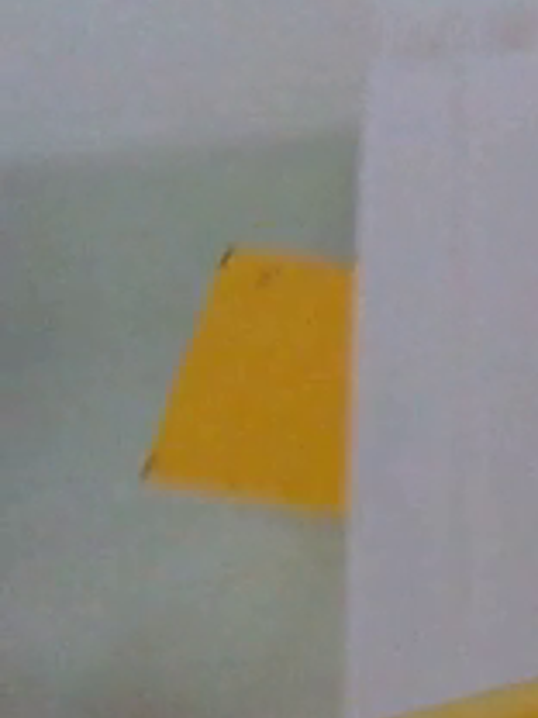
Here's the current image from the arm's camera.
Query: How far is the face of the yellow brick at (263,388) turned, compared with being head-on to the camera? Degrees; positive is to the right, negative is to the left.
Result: -31
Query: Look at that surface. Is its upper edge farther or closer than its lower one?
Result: farther
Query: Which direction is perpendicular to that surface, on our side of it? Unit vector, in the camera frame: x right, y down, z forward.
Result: x=-0.50, y=-0.16, z=-0.85
